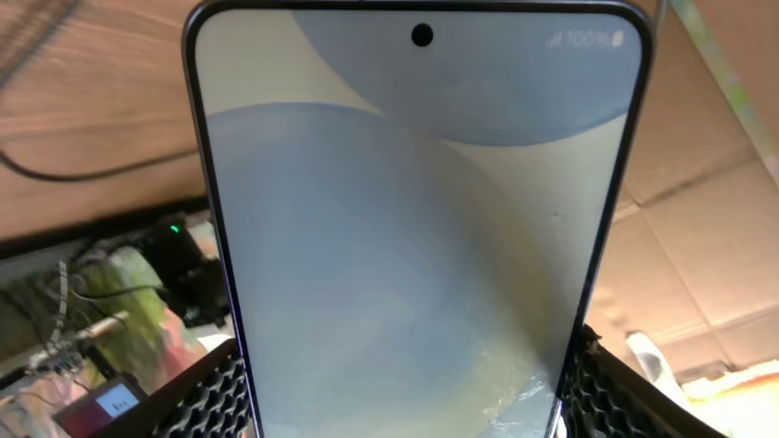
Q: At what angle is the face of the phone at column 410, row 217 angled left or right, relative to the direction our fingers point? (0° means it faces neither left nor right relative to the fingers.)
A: 0°
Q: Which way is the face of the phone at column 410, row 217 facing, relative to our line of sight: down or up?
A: down
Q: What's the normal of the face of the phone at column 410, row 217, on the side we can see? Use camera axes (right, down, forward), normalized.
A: [-0.01, 0.38, -0.92]
